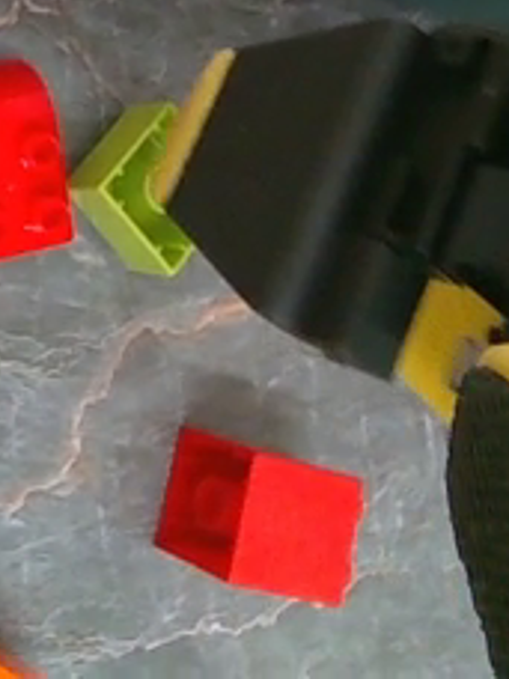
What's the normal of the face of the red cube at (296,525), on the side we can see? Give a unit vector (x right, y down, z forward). (0.64, 0.12, -0.76)
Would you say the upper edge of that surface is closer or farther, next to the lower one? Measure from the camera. closer
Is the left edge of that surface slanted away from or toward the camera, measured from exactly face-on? toward
